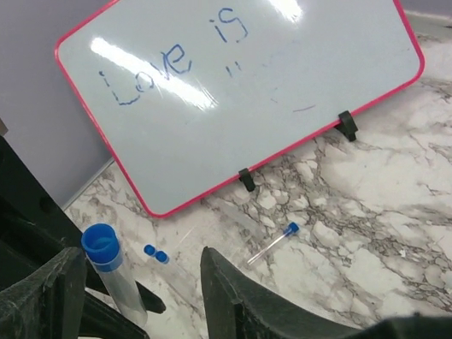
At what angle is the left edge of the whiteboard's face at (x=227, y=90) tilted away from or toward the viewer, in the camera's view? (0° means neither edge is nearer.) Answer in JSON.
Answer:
{"direction": "toward", "degrees": 3}
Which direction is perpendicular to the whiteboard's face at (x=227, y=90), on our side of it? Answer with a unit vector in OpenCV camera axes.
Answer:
x=0.05, y=0.14, z=-0.99
